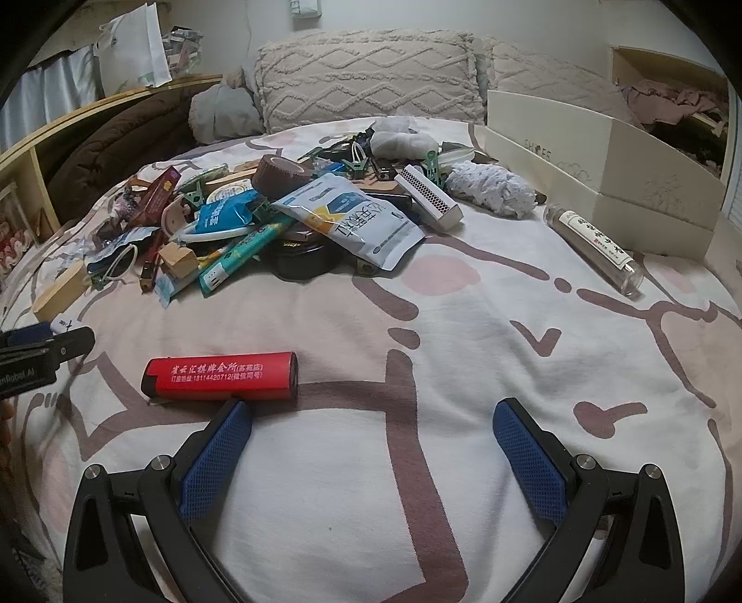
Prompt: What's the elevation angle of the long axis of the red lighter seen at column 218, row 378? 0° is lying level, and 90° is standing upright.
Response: 0 degrees

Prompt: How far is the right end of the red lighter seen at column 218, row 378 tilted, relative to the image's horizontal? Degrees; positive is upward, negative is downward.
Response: 1

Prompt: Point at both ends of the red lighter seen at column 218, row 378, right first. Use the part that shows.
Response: column 298, row 376 and column 140, row 378

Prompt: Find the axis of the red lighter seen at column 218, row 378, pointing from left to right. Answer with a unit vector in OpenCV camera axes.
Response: (1.00, -0.09, 0.01)

